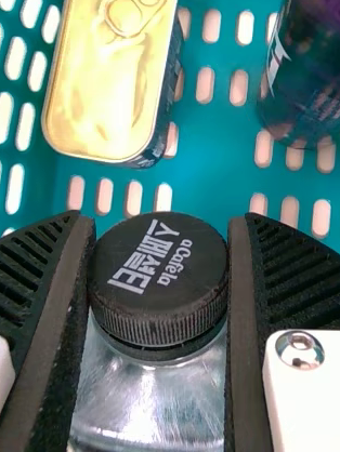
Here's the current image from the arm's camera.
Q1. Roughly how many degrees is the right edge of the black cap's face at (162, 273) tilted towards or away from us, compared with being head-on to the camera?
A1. towards by 7 degrees

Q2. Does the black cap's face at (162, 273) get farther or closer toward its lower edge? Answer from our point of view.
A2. closer

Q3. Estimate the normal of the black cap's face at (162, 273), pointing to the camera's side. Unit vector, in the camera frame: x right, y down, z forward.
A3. (-0.08, -0.72, -0.69)

